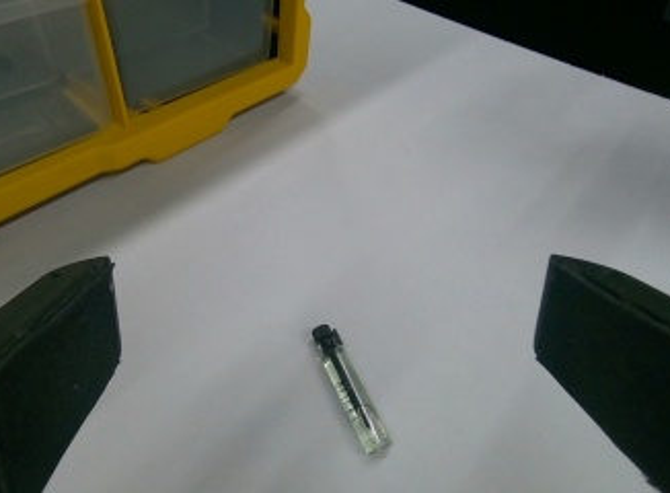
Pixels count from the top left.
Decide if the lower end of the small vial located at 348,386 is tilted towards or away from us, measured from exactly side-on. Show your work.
Ends: lower 379,452; upper 320,326
Axis, upper to lower (right, down, forward): x=0.41, y=0.74, z=-0.54
Result: towards
